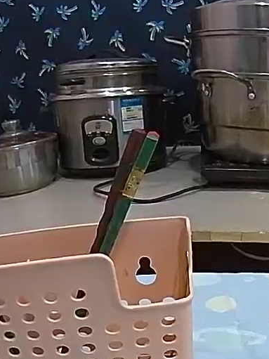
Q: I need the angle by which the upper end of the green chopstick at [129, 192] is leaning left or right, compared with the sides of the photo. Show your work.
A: Ends: upper [155, 131]; lower [104, 254]
Result: Right by 23 degrees.
